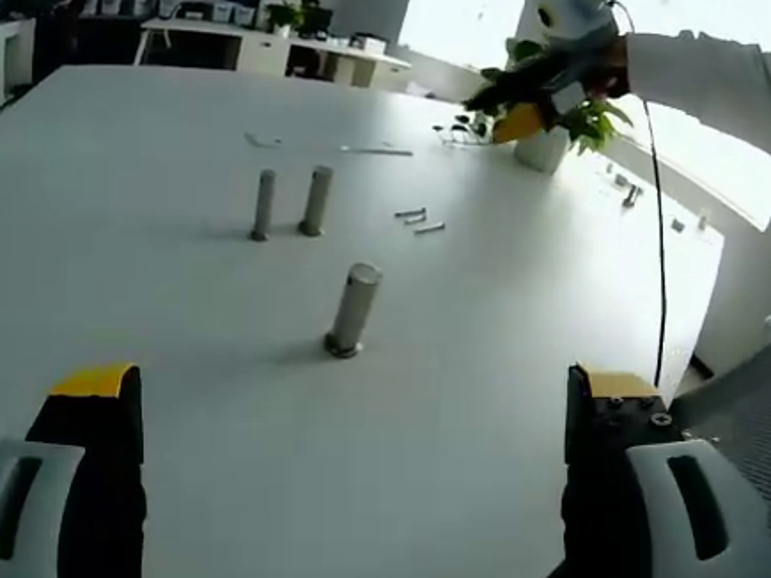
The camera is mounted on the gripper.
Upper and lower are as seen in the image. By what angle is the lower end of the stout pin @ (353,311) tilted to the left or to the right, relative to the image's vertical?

Left by 19 degrees

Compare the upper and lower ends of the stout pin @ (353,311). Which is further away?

Lower

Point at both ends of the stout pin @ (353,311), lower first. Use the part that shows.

(337,357) and (369,264)

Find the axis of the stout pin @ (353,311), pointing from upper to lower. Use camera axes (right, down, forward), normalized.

[-0.29, 0.77, 0.57]

